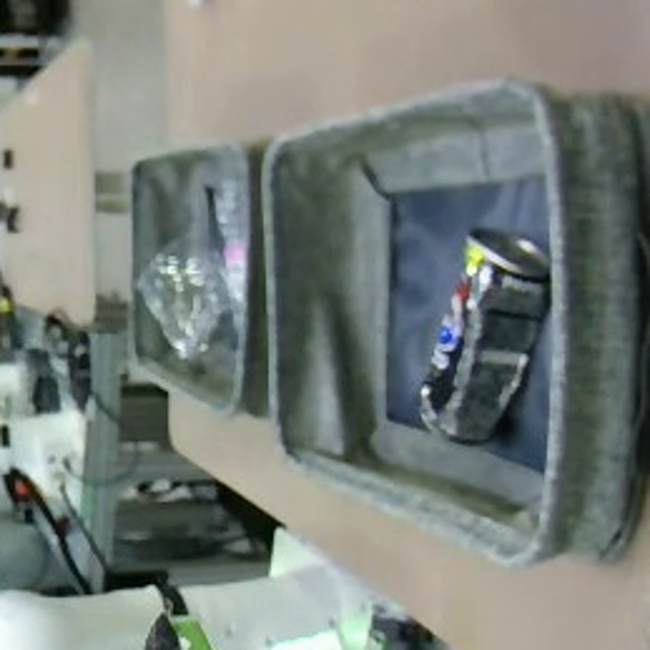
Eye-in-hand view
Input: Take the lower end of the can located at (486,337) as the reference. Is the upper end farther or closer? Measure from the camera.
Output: closer
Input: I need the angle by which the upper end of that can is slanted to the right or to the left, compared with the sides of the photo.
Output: to the right by 17 deg
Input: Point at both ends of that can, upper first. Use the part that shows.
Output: (516,235) and (452,438)
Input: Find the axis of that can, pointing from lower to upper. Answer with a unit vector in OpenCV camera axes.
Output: (0.23, -0.88, -0.41)
